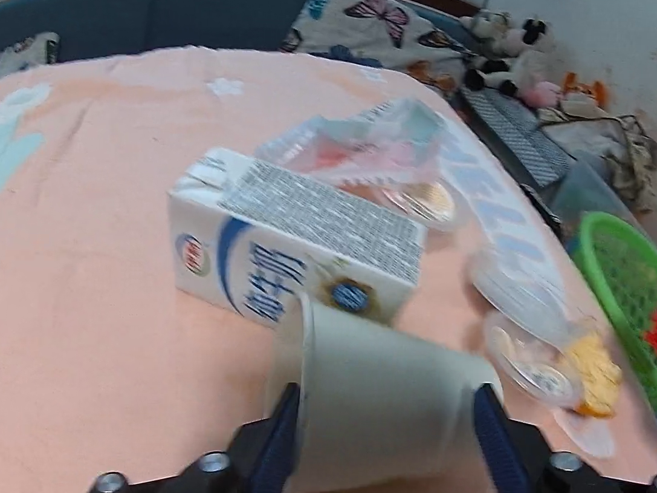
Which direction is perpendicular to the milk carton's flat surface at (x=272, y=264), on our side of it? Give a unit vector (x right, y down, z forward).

x=-0.31, y=0.61, z=-0.73

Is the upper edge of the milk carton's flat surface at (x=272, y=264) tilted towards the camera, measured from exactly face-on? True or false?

true

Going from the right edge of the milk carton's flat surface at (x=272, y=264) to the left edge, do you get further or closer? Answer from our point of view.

further

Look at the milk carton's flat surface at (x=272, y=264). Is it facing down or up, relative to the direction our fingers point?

down

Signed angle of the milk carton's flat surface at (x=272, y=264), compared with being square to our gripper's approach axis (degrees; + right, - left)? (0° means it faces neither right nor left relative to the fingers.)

-14

